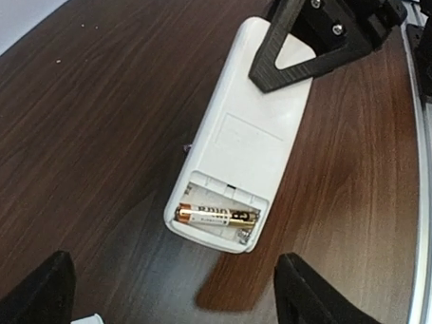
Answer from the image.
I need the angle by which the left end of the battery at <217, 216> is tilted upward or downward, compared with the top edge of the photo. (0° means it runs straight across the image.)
up by 5°
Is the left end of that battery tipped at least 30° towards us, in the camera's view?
nope
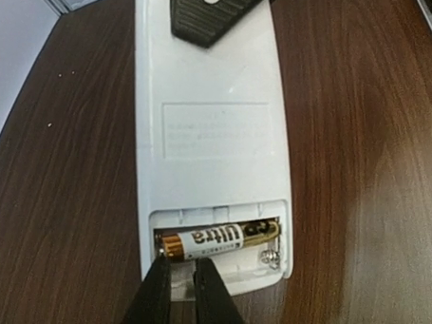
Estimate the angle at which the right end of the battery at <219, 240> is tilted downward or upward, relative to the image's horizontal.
up by 11°
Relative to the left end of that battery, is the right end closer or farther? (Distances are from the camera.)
farther
